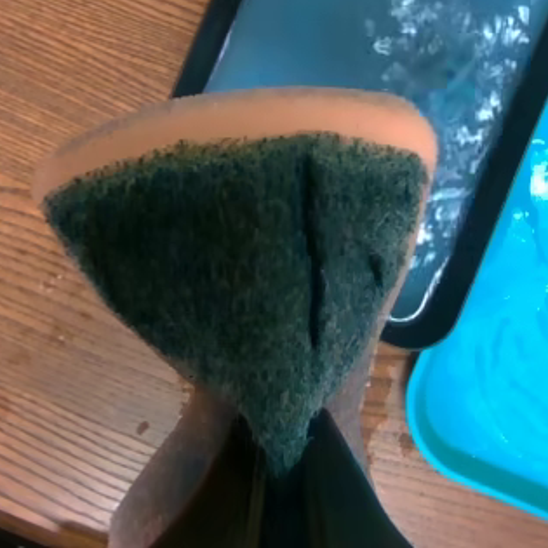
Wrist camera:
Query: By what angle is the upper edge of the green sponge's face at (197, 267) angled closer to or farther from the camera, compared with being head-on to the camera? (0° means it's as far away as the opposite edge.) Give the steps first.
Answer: Normal (right, down, forward): x=-0.23, y=0.30, z=-0.93
Result: 18° closer
